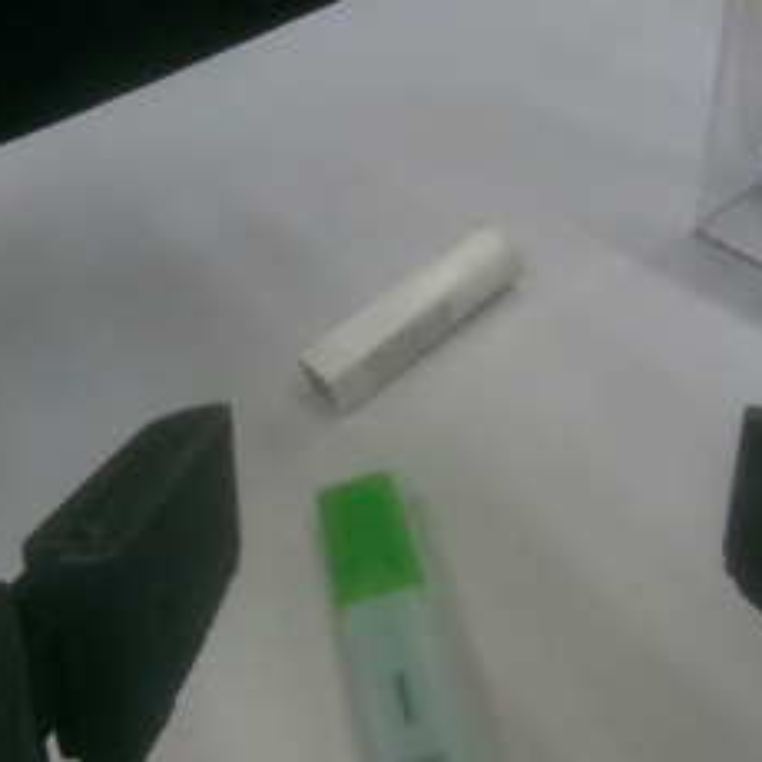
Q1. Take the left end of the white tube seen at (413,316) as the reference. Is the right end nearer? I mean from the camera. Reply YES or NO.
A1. NO

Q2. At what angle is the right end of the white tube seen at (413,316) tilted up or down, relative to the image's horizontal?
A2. 36 degrees up

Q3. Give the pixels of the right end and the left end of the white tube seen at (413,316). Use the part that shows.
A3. (514,243) and (314,388)

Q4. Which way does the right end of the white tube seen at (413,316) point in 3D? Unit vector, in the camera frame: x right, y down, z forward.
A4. x=0.76, y=-0.57, z=0.30

